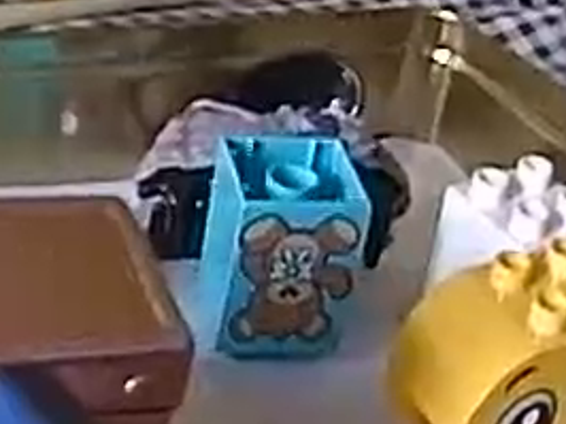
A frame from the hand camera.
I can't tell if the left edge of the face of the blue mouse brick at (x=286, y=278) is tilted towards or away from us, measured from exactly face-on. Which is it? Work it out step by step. Normal (right, down, forward): [0.21, 0.50, -0.84]
Result: Towards us
